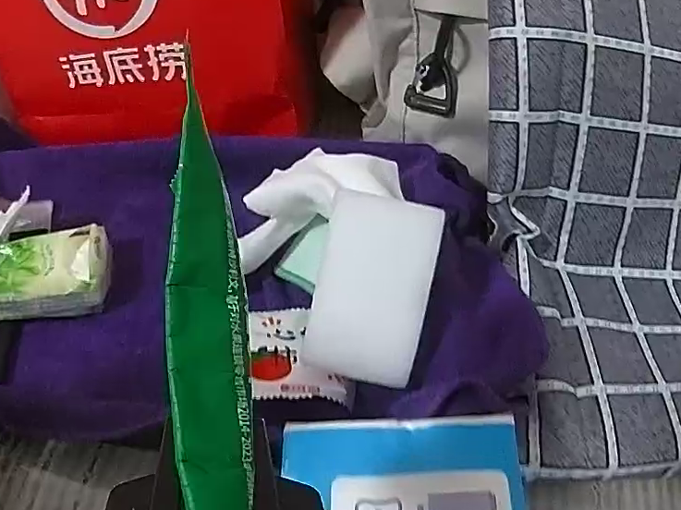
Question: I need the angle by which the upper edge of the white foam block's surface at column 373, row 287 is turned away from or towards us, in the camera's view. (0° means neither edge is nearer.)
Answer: towards by 5 degrees

